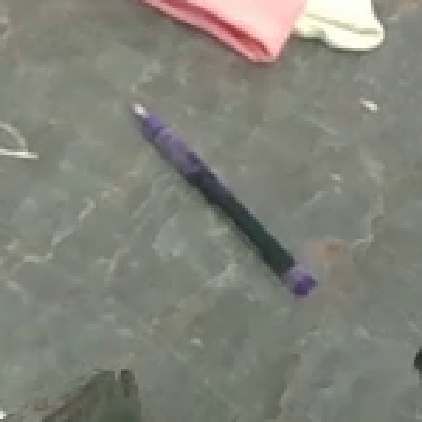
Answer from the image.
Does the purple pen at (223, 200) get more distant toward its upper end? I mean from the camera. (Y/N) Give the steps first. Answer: Ends: upper (132, 106); lower (311, 290)
Axis, lower to upper (right, down, forward): (-0.64, -0.68, 0.35)
Result: Y
